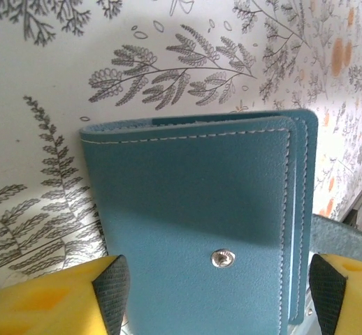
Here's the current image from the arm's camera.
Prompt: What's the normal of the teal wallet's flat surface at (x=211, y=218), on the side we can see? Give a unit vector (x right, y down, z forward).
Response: (-0.11, 0.39, -0.92)

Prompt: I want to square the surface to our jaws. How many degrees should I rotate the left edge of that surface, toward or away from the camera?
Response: 0°

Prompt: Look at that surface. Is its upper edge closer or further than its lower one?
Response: closer

